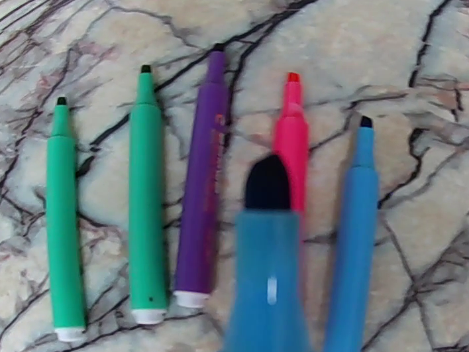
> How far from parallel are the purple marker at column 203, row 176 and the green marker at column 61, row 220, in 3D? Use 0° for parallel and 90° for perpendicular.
13°.
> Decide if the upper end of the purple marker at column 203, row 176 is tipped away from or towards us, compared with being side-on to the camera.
Away.
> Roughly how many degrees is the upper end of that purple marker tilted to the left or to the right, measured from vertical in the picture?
Right by 6°.
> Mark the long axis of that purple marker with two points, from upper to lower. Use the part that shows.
column 218, row 45 and column 191, row 308
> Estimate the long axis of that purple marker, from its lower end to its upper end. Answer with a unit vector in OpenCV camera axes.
(0.08, -0.96, 0.28)
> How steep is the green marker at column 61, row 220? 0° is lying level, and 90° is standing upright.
1°.
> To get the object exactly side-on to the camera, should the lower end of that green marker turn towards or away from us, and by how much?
Turn it away from us by 17°.
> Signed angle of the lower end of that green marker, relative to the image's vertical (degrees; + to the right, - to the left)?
3
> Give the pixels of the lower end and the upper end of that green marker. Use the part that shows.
column 72, row 341 and column 62, row 97
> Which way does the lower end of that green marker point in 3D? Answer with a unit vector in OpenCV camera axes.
(0.14, 0.93, -0.33)
